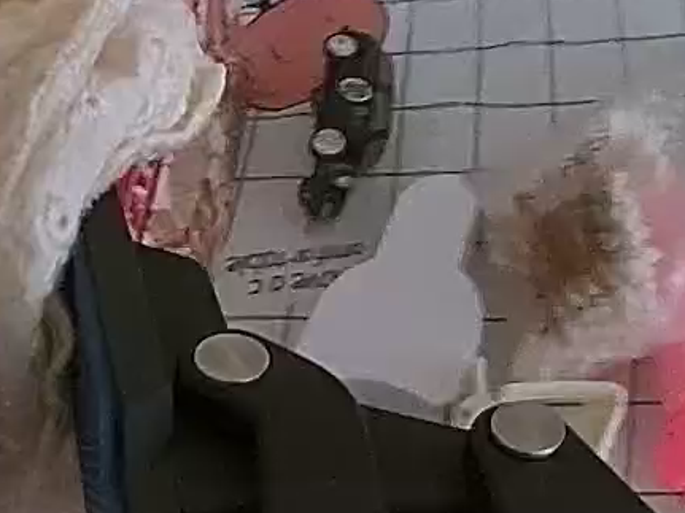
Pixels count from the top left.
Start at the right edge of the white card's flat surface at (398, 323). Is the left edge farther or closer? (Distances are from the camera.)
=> farther
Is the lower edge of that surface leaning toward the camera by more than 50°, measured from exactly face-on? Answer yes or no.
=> no
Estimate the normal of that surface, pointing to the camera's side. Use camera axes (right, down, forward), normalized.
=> x=-0.18, y=-0.57, z=-0.80
